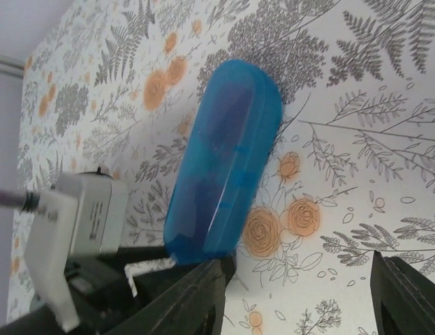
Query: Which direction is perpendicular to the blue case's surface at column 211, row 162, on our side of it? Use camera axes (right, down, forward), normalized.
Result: x=-0.72, y=-0.12, z=-0.69
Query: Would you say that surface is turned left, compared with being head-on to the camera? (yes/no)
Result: Yes.
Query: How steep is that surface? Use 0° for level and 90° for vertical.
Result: 2 deg.
